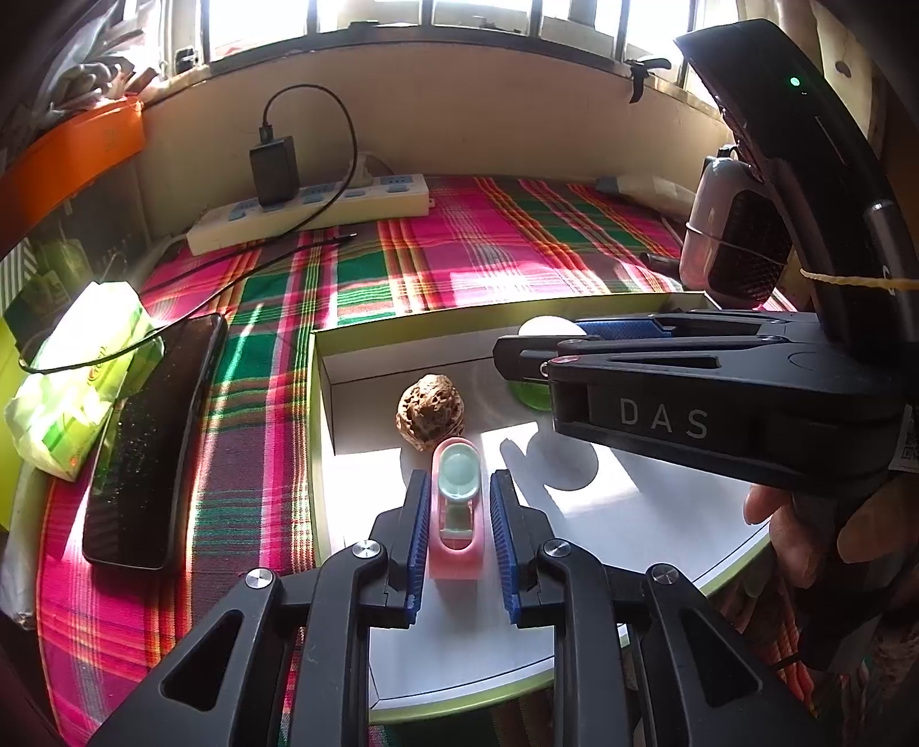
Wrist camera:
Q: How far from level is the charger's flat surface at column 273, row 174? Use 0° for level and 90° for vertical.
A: 88°
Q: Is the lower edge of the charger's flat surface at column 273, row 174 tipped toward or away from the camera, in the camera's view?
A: away from the camera
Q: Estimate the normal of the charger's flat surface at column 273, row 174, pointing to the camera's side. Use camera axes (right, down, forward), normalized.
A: x=0.31, y=0.73, z=-0.61
